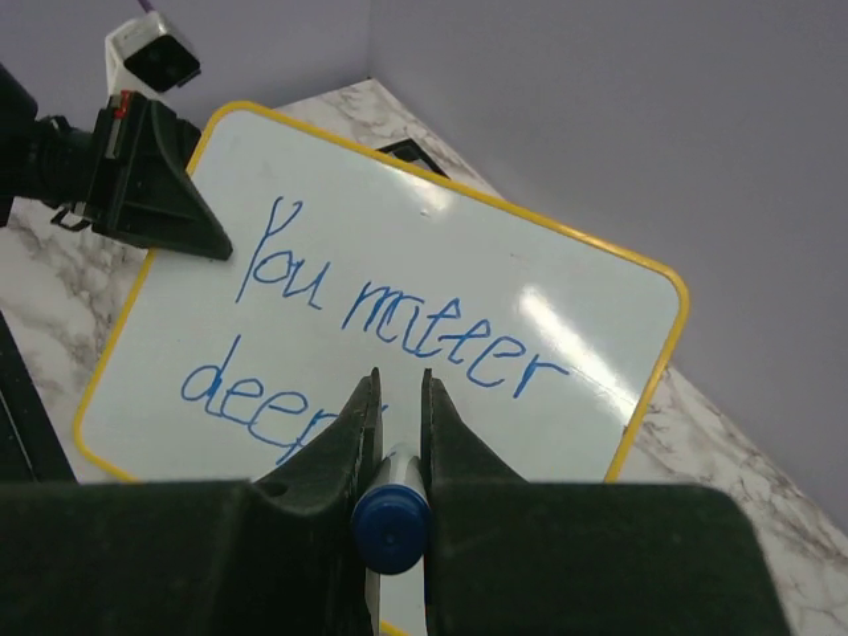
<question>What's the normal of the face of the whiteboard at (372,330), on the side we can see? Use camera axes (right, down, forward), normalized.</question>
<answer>[-0.17, -0.10, -0.98]</answer>
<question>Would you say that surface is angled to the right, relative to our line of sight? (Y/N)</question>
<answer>N</answer>
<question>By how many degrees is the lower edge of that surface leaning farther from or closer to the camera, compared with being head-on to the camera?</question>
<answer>4 degrees closer to the camera</answer>
